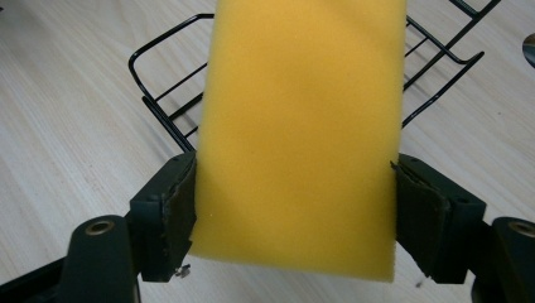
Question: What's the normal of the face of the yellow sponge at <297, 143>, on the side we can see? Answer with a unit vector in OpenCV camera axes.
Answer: (-0.05, -0.04, -1.00)

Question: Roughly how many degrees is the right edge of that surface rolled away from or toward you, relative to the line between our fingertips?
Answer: toward me by 3°

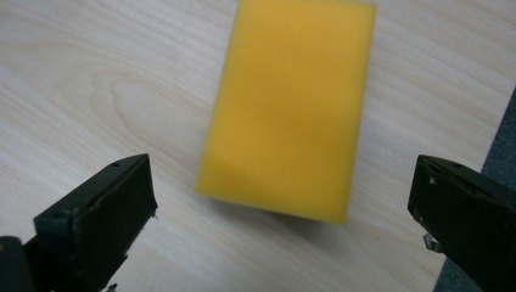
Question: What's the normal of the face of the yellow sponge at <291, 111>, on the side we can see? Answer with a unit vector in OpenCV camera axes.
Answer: (0.01, -0.17, -0.99)

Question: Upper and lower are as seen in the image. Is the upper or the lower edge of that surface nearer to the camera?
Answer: the lower edge

